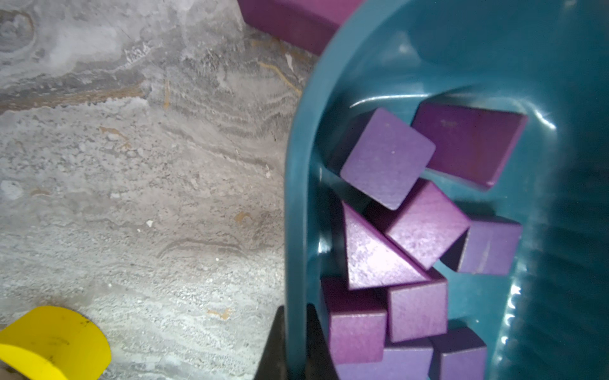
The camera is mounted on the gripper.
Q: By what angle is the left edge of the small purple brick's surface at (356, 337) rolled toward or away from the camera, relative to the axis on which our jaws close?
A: 9 deg toward
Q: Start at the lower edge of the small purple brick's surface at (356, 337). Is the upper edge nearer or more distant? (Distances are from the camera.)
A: Nearer
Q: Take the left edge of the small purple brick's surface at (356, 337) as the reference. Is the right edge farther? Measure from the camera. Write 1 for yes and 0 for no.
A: 1
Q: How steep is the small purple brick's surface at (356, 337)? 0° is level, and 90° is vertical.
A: 6 deg
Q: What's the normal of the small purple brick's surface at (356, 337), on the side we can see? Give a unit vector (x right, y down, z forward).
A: (0.17, 0.19, -0.97)
